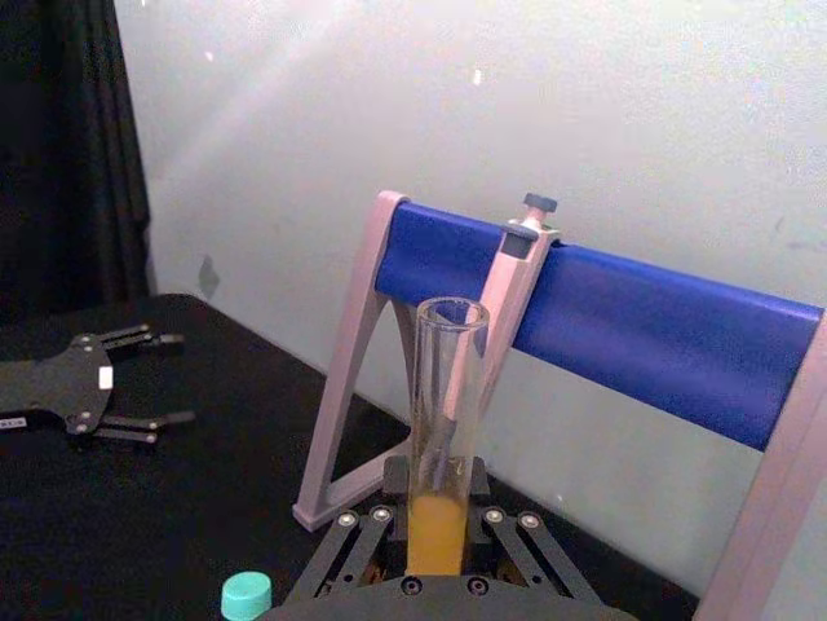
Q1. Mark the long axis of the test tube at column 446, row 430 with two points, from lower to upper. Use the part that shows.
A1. column 431, row 576 and column 458, row 297

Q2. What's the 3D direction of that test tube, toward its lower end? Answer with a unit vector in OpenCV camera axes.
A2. (-0.06, 0.92, 0.38)

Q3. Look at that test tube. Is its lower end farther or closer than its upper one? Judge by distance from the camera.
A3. farther

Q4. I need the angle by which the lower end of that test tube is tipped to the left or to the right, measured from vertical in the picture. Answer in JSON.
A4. {"direction": "left", "degrees": 6}

